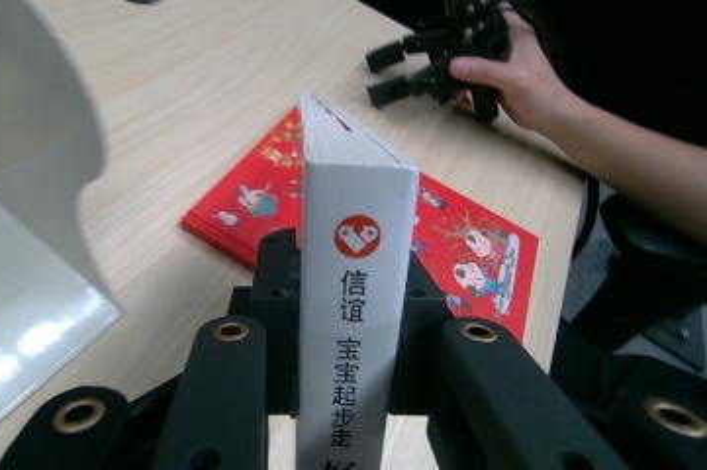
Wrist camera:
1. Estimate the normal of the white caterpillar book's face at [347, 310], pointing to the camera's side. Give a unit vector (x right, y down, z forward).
x=0.12, y=0.33, z=-0.94
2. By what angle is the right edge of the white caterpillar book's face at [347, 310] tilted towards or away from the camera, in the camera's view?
7 deg away from the camera
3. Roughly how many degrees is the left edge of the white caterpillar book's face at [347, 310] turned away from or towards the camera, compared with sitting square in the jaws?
1 deg away from the camera
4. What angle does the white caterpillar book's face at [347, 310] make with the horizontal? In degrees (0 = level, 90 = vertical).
58 deg
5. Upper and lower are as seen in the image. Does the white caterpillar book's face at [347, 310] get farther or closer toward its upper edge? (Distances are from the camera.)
closer
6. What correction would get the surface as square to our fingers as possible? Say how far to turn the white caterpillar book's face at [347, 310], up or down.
turn it 2 deg up
